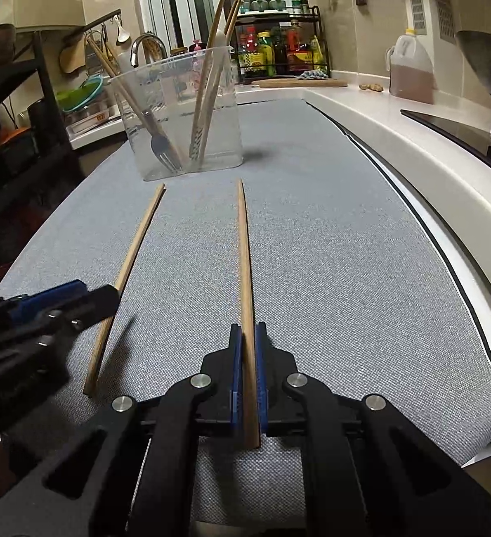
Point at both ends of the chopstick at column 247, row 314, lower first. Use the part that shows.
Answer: column 252, row 448 and column 241, row 179
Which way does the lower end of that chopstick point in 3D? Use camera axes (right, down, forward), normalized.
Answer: x=0.03, y=0.68, z=-0.73
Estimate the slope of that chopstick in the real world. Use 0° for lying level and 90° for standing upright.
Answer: 2 deg
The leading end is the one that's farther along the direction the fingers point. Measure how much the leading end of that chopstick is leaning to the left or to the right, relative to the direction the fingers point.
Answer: 2 deg left
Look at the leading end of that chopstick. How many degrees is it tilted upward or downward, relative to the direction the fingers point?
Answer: 29 deg up
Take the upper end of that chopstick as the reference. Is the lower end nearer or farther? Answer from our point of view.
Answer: nearer
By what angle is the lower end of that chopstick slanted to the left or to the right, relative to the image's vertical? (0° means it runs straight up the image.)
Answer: 2 deg right
